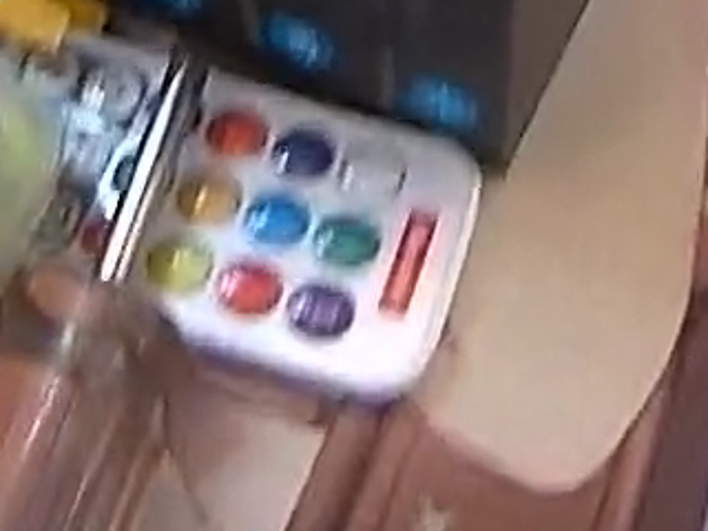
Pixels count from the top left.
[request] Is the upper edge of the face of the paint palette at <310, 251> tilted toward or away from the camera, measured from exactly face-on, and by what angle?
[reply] Away by 22 degrees
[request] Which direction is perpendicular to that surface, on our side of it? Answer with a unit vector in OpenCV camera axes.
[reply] [-0.05, -0.37, -0.93]
